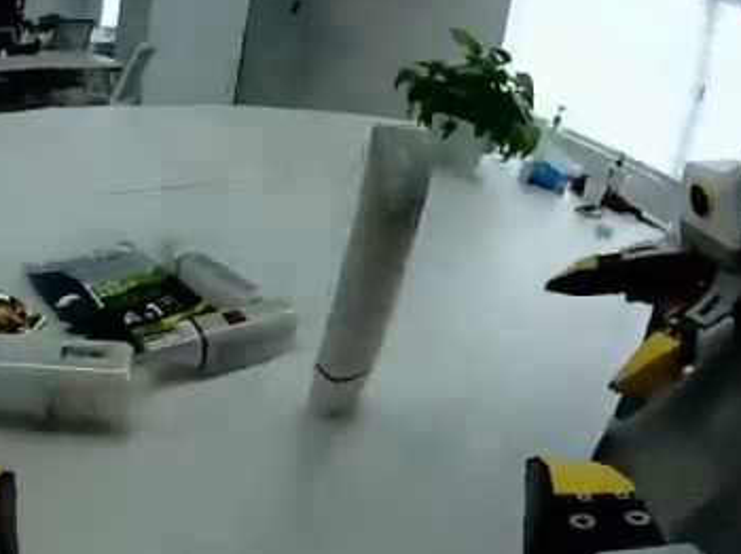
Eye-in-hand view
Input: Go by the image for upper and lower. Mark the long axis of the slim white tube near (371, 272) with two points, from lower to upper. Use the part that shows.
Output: (330, 416) and (404, 126)
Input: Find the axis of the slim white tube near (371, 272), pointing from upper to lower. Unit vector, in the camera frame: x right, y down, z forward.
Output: (-0.22, 0.86, 0.46)
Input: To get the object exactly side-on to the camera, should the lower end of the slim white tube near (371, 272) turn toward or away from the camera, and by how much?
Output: turn it toward the camera by 30°
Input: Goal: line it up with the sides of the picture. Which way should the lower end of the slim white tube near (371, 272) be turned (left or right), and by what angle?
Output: turn it right by 14°
